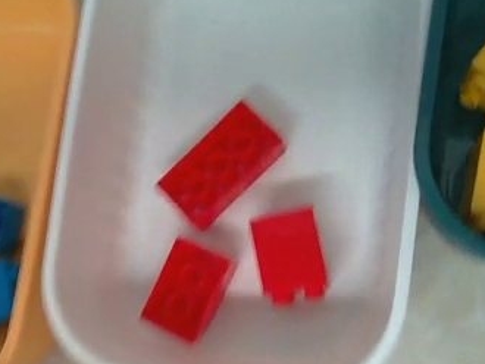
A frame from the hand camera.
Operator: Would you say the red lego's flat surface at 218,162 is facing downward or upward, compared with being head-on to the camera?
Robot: Up
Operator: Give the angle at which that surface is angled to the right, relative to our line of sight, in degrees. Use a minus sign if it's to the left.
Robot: -11
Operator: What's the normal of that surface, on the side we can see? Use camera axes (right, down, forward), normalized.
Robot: x=-0.14, y=-0.21, z=-0.97
